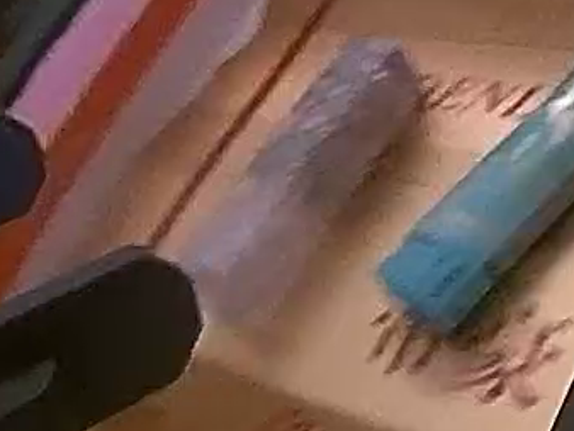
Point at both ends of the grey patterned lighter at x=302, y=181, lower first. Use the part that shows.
x=206, y=315 and x=404, y=49
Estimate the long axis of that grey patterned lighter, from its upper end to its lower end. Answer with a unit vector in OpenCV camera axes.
[-0.59, 0.77, -0.24]
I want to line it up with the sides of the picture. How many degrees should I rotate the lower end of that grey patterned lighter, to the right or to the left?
Turn it right by 37°
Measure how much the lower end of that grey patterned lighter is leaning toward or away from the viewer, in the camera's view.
Toward by 16°
